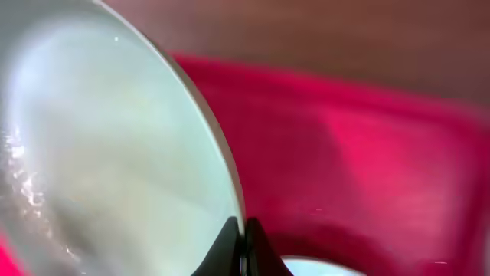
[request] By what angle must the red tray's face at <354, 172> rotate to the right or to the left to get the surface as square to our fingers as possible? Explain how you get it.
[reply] Normal (right, down, forward): [-0.09, 0.08, -0.99]
Fingers: [0.00, -0.42, 0.91]
Result: turn it 6° right
